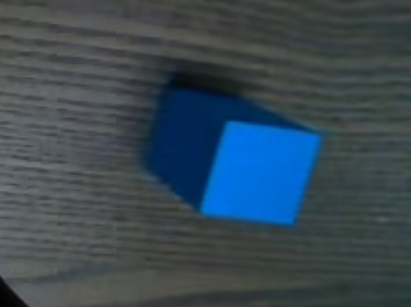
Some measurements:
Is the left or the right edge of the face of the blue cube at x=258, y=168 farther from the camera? Right
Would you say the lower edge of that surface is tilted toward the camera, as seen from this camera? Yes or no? No
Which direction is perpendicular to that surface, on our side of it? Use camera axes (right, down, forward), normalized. (0.54, 0.36, -0.76)
